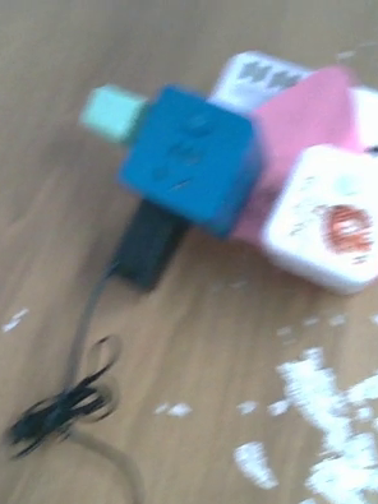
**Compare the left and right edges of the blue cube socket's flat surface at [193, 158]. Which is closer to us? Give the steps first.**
Normal (right, down, forward): (-0.23, -0.16, -0.96)
Result: the right edge

